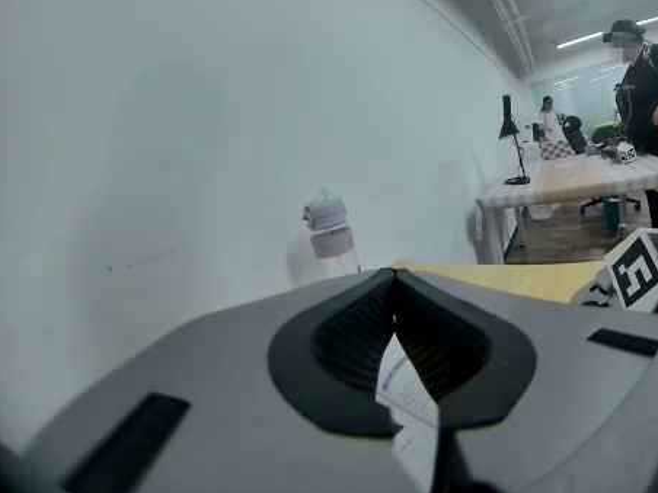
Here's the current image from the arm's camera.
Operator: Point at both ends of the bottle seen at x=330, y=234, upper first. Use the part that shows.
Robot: x=318, y=192 and x=345, y=276
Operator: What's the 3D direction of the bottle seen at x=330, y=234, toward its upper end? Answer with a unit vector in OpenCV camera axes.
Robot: (-0.31, -0.92, -0.25)
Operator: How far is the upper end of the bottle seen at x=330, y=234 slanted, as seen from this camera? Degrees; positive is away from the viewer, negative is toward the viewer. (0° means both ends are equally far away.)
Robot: -12
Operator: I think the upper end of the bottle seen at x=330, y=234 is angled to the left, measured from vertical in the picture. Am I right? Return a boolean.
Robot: True
